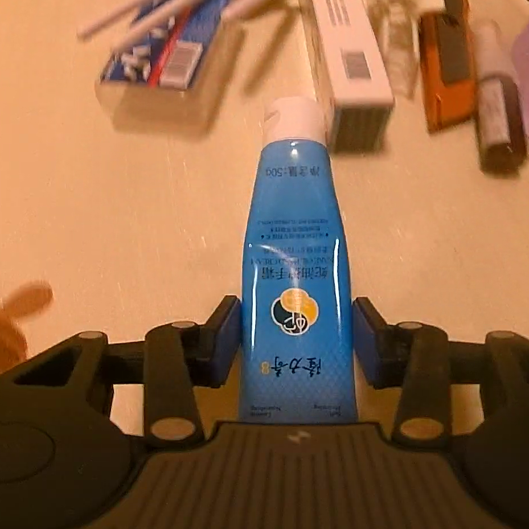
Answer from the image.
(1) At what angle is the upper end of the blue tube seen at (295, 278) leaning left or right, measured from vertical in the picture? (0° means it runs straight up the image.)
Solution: 0°.
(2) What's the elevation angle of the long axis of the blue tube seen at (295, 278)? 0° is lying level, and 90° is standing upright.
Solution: 2°.
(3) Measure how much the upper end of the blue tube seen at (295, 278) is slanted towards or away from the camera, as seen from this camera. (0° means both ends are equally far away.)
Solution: 21° away.
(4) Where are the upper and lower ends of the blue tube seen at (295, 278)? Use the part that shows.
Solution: (295, 131) and (296, 424)
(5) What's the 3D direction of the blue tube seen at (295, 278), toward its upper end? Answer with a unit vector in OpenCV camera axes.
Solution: (0.03, -0.94, 0.34)
